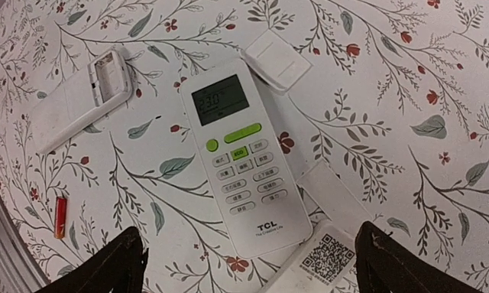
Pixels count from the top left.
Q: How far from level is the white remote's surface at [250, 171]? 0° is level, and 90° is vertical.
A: 0 degrees
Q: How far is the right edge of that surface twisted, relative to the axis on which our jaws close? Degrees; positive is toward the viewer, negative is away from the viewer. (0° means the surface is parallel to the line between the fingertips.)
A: 9
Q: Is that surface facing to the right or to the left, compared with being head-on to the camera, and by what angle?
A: left by 9 degrees
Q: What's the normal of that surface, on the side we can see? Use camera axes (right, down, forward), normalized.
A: [-0.17, -0.10, -0.98]
